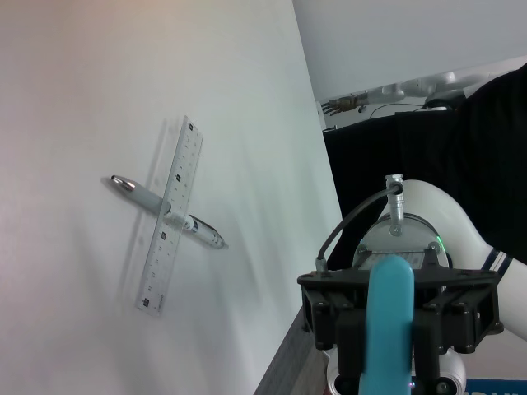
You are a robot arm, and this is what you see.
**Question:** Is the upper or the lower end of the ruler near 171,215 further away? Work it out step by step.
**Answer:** Ends: upper 194,119; lower 146,314
Axis, lower to upper (right, down, forward): (0.13, -0.86, 0.50)
Result: Upper

